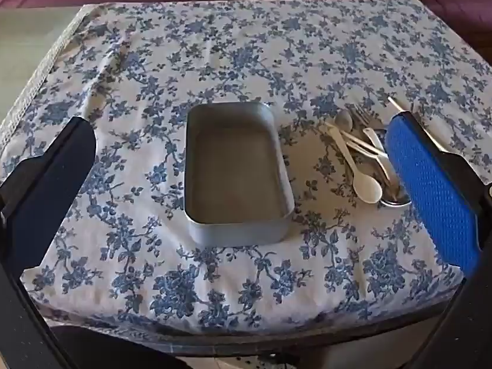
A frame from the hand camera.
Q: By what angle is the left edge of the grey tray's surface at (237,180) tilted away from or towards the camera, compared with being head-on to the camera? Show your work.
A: Normal (right, down, forward): x=0.02, y=-0.60, z=-0.80
Result: 0 degrees
